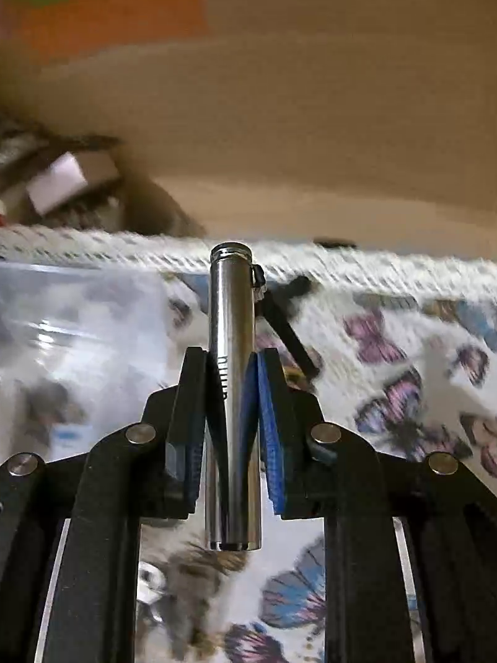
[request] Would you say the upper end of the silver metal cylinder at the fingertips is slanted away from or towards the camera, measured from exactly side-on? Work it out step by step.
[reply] Ends: upper (232, 242); lower (232, 550)
Axis, lower to upper (right, down, forward): (-0.02, -0.93, 0.36)
Result: Away.
